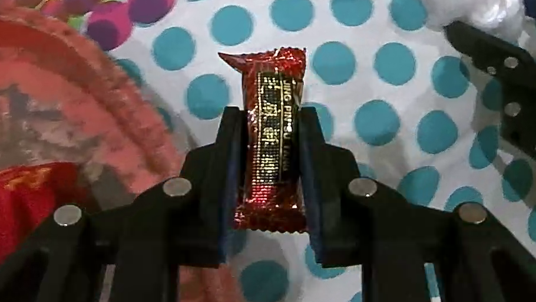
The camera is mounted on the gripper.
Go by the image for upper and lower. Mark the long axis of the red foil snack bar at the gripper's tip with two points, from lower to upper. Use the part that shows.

(267,231) and (275,47)

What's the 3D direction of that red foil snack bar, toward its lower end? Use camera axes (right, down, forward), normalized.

x=-0.04, y=1.00, z=-0.03

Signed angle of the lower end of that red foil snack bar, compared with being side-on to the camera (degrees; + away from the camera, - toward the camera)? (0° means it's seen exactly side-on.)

-4

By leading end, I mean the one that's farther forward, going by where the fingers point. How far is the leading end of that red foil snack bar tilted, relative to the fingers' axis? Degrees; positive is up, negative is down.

52

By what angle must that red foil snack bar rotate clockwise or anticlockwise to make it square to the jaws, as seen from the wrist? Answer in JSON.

{"turn": "anticlockwise", "degrees": 3}

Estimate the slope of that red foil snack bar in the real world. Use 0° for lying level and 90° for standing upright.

3°

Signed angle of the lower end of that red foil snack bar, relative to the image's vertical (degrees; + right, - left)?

-2

